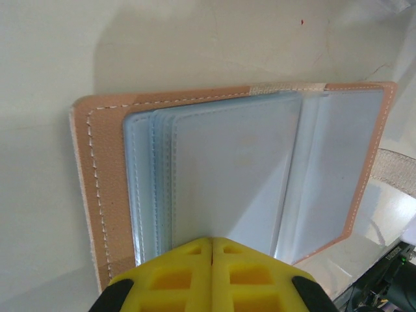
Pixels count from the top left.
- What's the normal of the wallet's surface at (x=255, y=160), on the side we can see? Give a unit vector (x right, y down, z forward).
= x=0.59, y=0.34, z=-0.74
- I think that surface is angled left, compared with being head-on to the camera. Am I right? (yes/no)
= No.
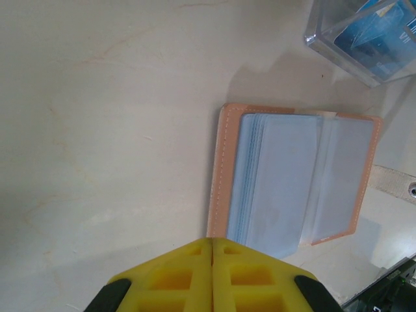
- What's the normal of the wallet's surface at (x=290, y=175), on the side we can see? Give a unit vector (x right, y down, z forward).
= x=0.58, y=0.23, z=-0.78
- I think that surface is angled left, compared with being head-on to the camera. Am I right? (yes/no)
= No.
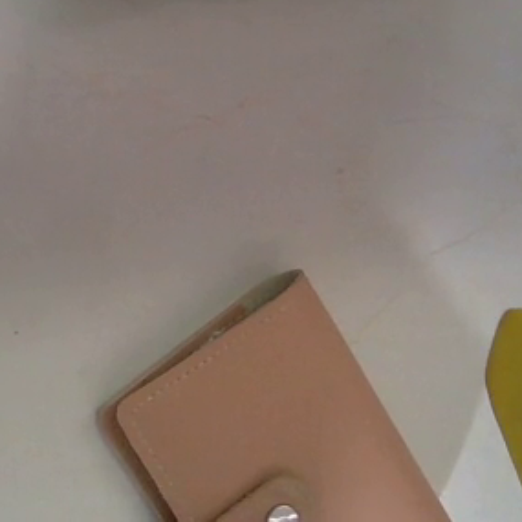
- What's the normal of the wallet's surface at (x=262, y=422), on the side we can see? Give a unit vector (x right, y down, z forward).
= x=0.38, y=0.08, z=-0.92
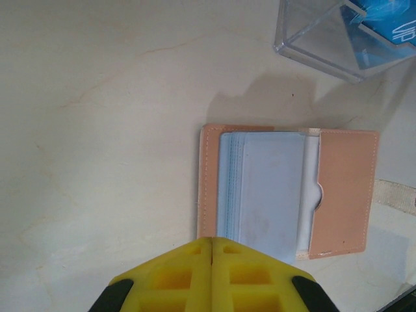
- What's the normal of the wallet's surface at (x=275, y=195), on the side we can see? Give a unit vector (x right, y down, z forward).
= x=0.47, y=0.12, z=-0.88
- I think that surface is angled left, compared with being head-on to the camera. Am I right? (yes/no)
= No.
